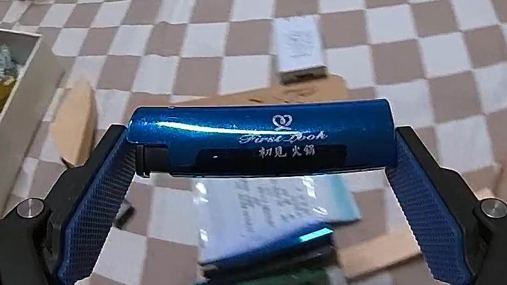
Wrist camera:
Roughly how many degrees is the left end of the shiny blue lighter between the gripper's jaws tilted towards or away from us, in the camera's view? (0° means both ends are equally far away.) 0 degrees
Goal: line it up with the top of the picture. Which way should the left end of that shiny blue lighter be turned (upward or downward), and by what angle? turn it 3 degrees up
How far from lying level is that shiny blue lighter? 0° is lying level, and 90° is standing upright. 10 degrees
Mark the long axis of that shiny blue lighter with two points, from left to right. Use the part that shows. (126, 144) and (395, 132)
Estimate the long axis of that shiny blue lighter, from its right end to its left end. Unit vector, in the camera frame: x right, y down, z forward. [-1.00, 0.04, 0.02]
